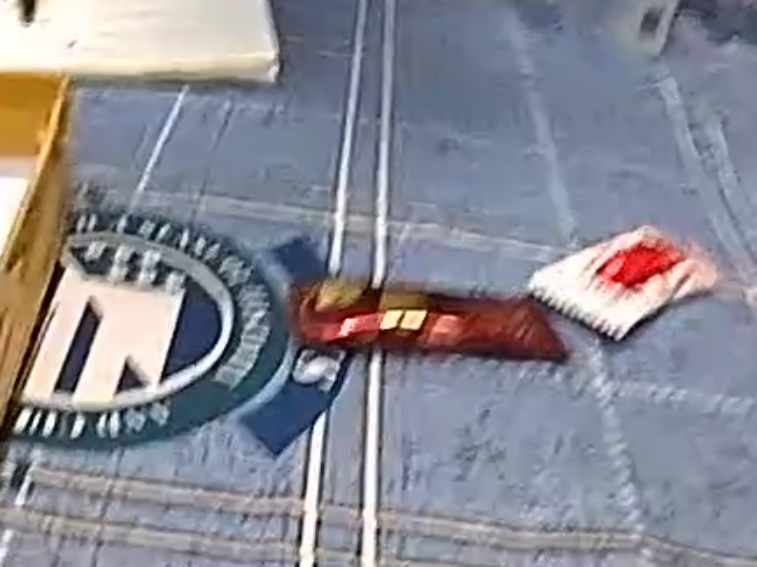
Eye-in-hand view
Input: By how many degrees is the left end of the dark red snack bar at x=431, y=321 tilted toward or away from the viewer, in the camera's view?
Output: 17 deg toward.
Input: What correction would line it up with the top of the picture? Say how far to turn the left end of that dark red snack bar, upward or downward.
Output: Turn it 5 deg down.
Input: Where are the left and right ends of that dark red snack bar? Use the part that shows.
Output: x=292, y=311 and x=570, y=334
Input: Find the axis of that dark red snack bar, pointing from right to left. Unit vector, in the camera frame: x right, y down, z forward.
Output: [-0.97, -0.09, -0.24]
